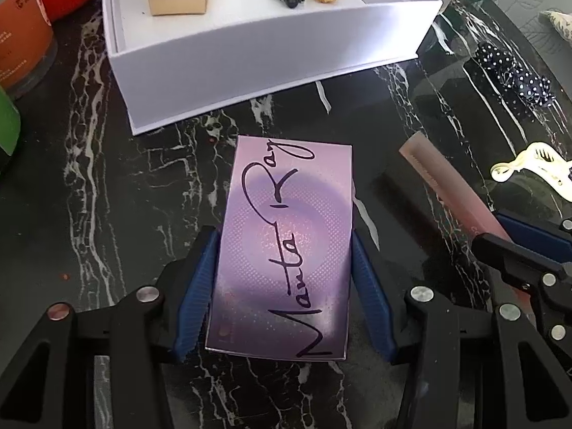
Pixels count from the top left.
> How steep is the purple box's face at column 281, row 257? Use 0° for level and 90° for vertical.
5°
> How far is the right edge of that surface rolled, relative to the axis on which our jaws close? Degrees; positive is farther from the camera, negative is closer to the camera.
2
